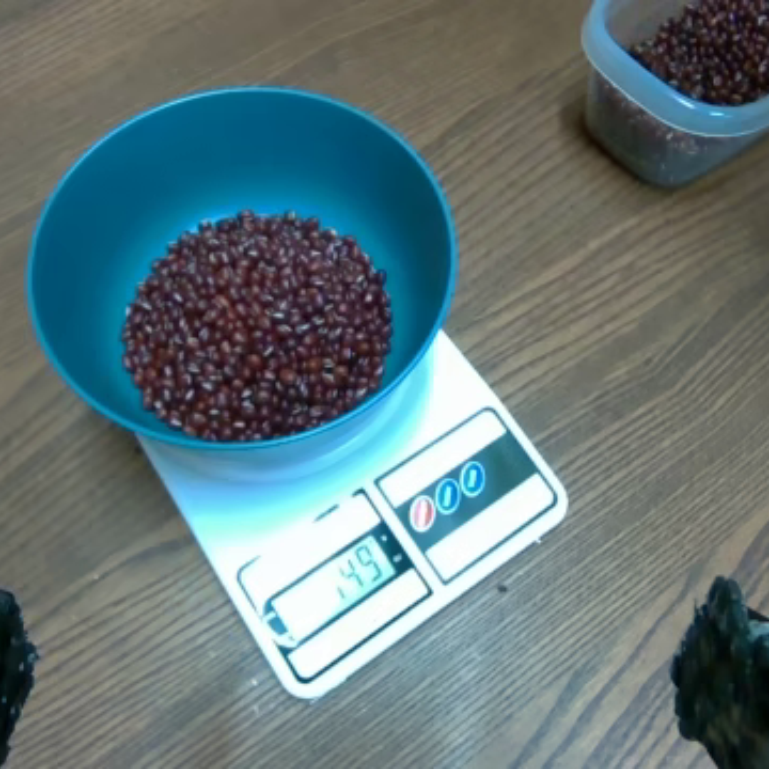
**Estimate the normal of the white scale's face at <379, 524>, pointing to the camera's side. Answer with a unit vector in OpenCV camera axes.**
(0.09, -0.33, -0.94)

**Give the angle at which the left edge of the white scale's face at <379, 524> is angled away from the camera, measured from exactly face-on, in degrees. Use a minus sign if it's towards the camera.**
-5

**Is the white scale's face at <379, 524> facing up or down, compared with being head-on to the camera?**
Up.

